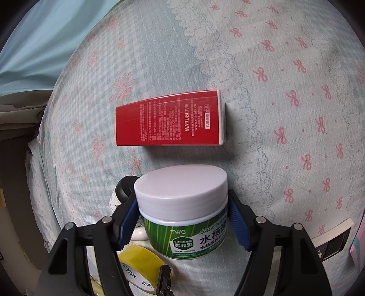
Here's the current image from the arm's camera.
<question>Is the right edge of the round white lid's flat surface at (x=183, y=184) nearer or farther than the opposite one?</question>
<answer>nearer</answer>
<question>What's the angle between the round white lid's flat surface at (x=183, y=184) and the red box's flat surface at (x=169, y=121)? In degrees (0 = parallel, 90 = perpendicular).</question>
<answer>85 deg</answer>
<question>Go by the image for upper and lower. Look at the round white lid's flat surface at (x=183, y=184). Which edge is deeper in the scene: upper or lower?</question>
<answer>upper</answer>
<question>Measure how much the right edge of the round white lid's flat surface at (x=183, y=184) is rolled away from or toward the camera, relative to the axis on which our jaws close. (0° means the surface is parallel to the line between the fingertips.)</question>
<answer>7 deg toward</answer>
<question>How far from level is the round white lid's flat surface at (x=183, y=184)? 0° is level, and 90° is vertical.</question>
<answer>83 deg</answer>
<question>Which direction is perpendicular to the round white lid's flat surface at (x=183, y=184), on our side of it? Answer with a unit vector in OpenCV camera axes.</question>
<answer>(-0.11, -0.98, -0.16)</answer>
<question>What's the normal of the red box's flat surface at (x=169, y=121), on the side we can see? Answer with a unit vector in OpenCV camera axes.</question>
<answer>(-0.38, 0.10, -0.92)</answer>
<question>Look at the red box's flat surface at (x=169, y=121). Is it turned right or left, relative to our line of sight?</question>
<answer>left</answer>
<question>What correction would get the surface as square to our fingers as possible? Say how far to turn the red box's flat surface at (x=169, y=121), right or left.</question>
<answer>turn it 22 deg right</answer>
